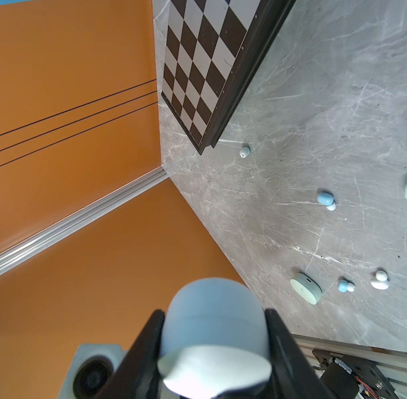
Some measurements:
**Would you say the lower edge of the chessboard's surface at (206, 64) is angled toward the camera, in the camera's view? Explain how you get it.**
Normal (right, down, forward): x=-0.79, y=0.50, z=-0.35
Result: no

